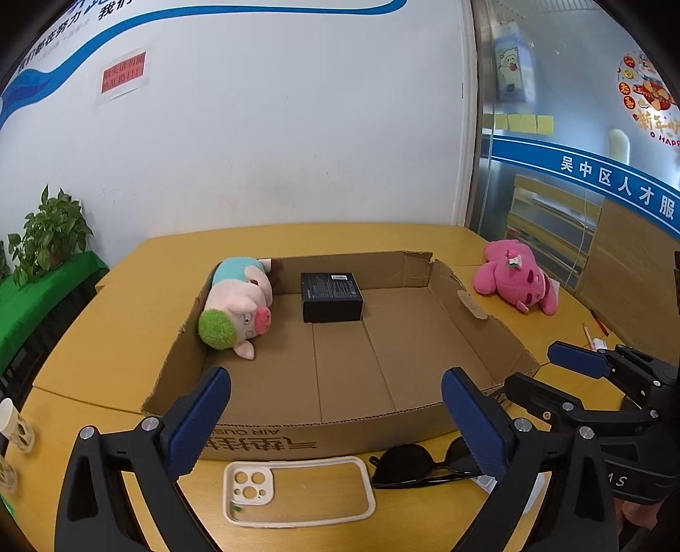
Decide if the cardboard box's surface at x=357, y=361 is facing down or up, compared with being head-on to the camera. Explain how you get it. Normal (right, down, forward): x=0.04, y=-0.88, z=-0.48
Result: Up
